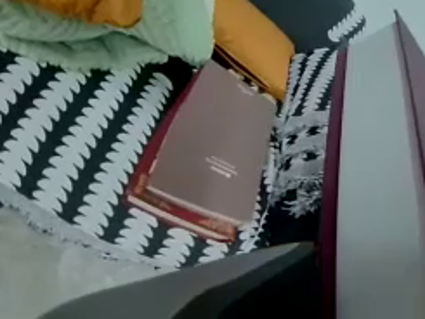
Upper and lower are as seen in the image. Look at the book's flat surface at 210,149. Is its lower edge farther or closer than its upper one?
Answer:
closer
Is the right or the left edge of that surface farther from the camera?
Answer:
right
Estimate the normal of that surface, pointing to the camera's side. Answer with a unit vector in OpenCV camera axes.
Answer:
x=0.42, y=-0.29, z=-0.86
